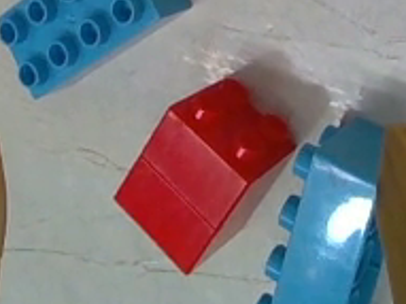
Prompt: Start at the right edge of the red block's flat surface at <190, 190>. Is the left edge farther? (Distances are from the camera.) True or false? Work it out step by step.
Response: Normal (right, down, forward): (-0.51, 0.32, -0.80)
Result: True.

